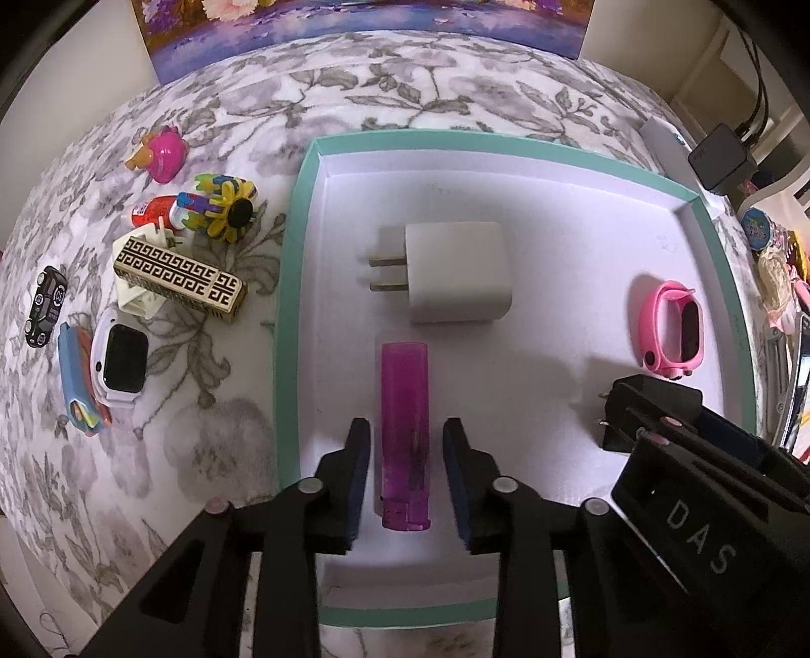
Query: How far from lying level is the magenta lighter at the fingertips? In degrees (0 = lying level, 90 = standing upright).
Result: 3 degrees
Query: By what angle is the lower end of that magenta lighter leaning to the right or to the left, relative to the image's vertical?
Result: 0 degrees
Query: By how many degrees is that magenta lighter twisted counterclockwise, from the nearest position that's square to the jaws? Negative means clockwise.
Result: 0
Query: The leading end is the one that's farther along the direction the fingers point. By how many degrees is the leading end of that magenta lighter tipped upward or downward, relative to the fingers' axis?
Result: Upward by 59 degrees
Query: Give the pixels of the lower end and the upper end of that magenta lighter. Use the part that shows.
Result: (x=405, y=531) and (x=404, y=341)
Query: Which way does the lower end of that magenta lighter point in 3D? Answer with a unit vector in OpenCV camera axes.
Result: (0.00, 0.95, -0.32)
